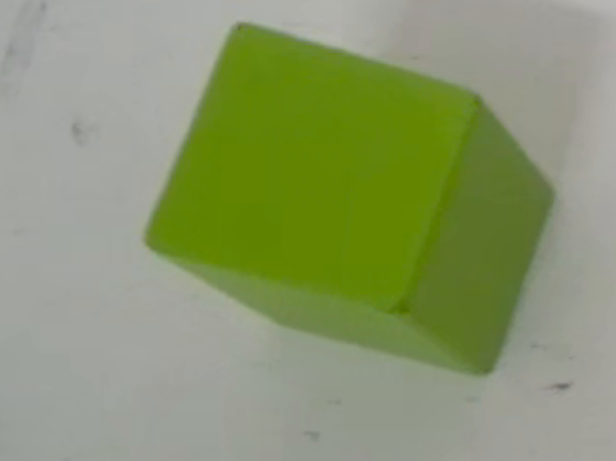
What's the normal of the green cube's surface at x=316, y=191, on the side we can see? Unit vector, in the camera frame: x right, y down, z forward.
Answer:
x=-0.42, y=-0.30, z=-0.86
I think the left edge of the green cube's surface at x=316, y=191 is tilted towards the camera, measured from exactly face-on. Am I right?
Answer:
No.
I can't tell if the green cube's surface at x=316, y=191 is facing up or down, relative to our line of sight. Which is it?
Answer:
Up.
